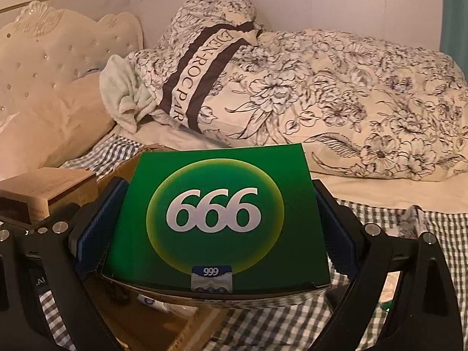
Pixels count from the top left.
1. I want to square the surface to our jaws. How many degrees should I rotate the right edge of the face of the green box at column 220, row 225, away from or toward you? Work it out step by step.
Normal (right, down, forward): x=-0.08, y=-0.56, z=-0.82
Line between the fingertips: x=1.00, y=-0.01, z=0.08
Result: Turn it 8 degrees away from me.
